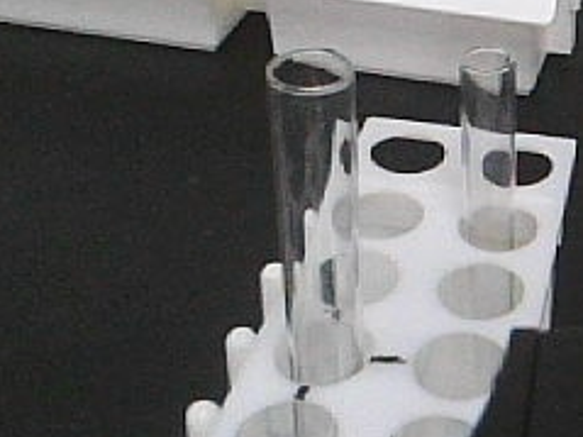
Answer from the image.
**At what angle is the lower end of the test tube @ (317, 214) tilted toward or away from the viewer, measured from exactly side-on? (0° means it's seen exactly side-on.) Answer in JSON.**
{"direction": "away", "degrees": 39}

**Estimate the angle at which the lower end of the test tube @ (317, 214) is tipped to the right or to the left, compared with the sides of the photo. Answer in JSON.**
{"direction": "right", "degrees": 2}

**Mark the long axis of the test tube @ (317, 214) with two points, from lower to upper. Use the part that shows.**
(323, 384) and (310, 49)

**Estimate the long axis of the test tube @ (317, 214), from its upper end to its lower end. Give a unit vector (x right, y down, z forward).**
(0.05, 0.78, 0.62)

